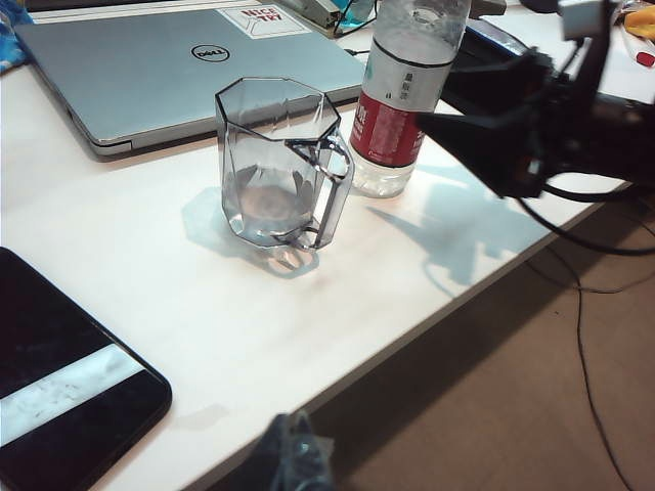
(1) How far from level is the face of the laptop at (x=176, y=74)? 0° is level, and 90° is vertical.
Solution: 0 degrees
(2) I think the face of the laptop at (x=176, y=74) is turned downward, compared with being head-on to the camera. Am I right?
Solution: No
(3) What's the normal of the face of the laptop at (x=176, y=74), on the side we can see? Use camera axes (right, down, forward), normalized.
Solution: x=0.17, y=-0.69, z=-0.71
